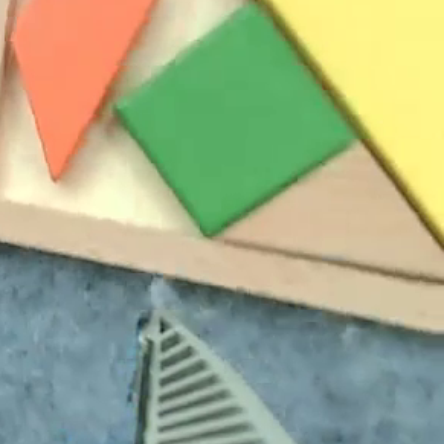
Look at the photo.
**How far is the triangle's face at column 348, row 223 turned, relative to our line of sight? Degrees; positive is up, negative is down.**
-4

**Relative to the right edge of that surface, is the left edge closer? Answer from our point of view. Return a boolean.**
True

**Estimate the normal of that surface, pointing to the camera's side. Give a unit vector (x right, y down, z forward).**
x=0.09, y=0.07, z=-0.99

